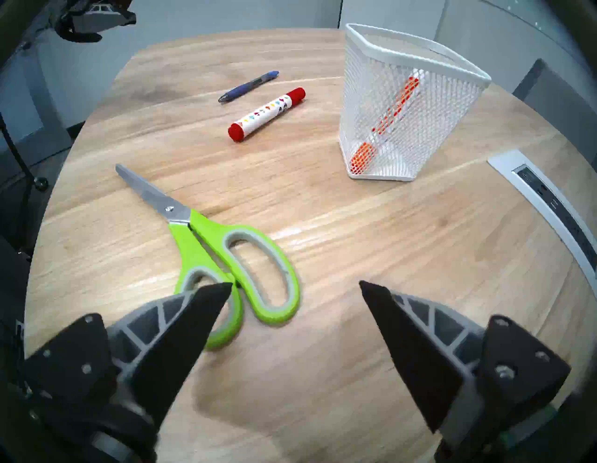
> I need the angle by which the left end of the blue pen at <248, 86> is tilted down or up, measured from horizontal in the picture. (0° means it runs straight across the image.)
down by 27 degrees
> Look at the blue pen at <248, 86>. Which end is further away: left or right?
right
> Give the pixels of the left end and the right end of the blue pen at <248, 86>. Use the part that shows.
<219, 102> and <278, 71>
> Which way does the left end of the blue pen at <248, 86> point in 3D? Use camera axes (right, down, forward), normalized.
x=-0.46, y=0.69, z=-0.55
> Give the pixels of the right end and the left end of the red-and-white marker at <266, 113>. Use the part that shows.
<304, 90> and <229, 135>
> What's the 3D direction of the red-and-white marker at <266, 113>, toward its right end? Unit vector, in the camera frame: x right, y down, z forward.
x=0.52, y=-0.66, z=0.54
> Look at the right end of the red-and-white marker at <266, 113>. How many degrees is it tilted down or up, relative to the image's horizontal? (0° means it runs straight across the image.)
up by 31 degrees
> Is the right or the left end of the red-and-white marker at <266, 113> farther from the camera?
right
